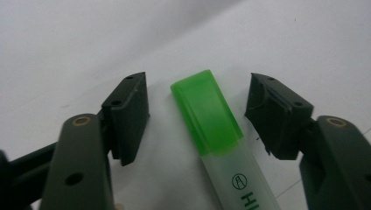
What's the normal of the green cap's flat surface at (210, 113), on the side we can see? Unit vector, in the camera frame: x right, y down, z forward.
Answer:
x=0.03, y=-0.23, z=-0.97
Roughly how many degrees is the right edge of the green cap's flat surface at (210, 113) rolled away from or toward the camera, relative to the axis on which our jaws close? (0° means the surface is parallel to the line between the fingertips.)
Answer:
2 deg away from the camera
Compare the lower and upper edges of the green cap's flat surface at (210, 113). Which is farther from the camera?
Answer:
The upper edge
